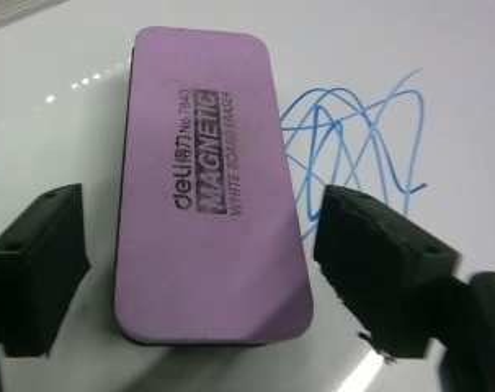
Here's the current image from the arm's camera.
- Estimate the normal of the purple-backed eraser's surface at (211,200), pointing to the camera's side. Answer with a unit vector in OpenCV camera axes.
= [0.29, -0.44, -0.85]
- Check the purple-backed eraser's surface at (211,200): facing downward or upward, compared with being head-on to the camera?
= up
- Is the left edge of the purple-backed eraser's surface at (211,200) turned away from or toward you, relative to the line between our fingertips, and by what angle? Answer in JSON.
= {"direction": "toward", "degrees": 6}
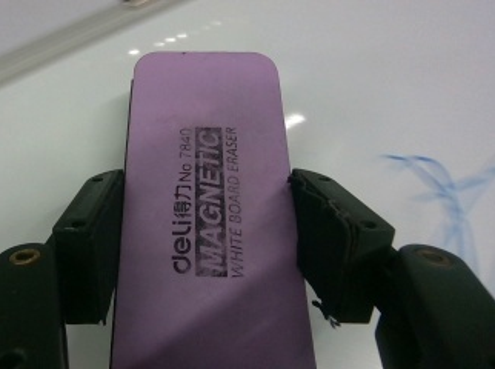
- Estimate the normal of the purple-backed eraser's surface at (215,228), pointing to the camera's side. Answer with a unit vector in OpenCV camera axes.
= [0.20, -0.35, -0.92]
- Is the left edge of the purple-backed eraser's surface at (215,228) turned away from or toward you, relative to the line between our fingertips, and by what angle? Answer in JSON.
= {"direction": "none", "degrees": 0}
